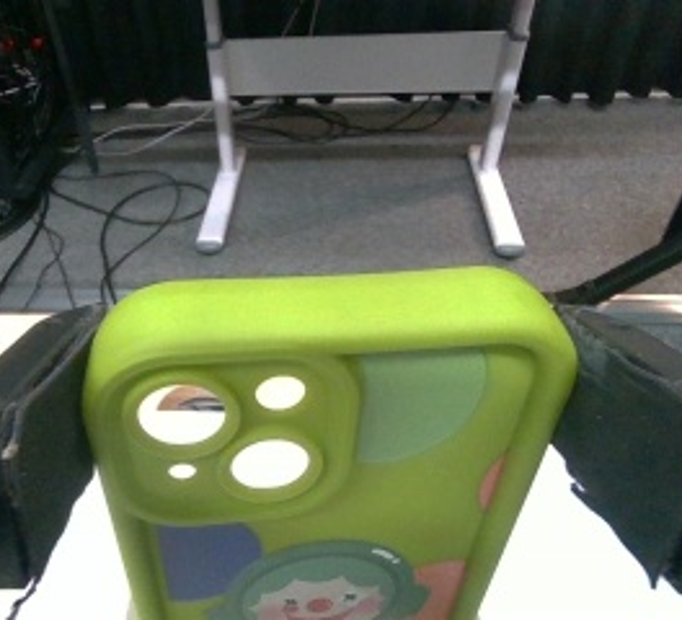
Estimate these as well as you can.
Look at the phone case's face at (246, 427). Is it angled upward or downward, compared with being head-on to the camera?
down

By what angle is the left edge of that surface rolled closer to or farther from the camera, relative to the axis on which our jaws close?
5 degrees closer

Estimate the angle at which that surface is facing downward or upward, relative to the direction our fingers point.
12 degrees down

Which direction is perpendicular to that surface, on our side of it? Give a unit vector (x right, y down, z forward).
(0.19, 0.50, -0.85)

